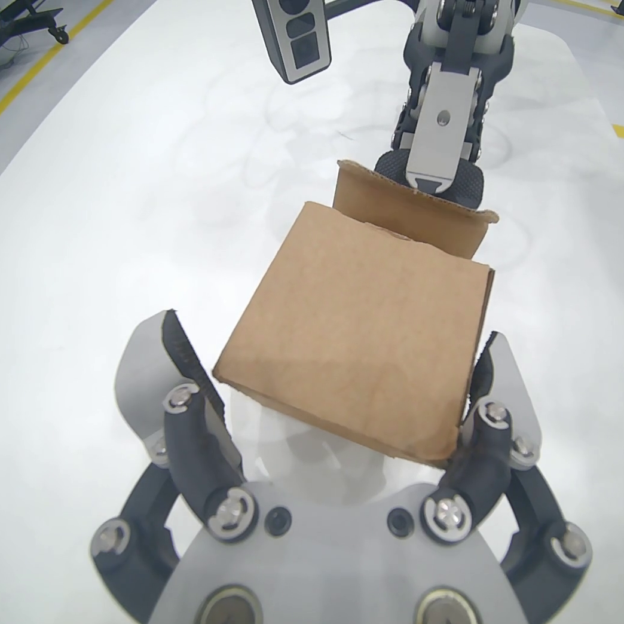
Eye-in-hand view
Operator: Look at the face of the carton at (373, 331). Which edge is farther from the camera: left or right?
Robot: The right edge
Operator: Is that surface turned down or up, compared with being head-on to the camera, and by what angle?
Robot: Up by 20 degrees
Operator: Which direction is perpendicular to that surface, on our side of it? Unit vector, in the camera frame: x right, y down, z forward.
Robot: x=0.09, y=-0.40, z=-0.91
